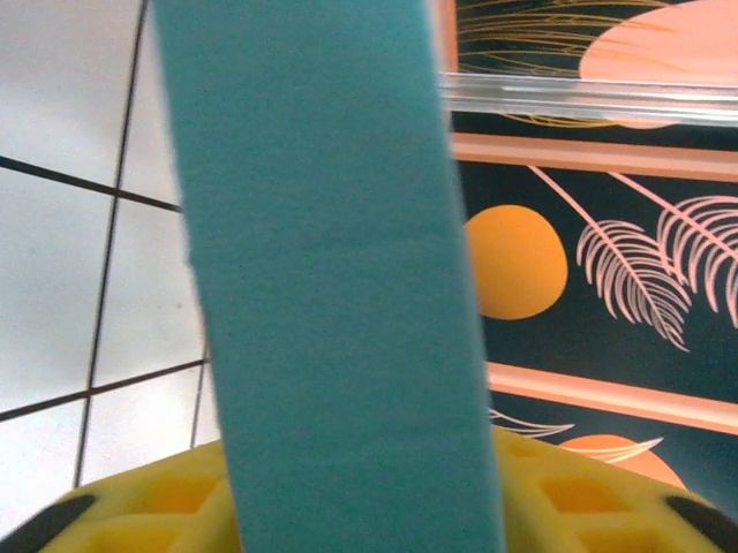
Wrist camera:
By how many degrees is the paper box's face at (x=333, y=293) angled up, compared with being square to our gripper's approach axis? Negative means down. 23
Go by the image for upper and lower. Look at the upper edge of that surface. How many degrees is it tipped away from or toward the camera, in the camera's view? 5 deg toward
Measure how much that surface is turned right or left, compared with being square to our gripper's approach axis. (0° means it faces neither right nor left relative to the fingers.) 4 deg right
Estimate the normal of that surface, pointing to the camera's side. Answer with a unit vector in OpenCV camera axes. x=0.07, y=0.06, z=-1.00
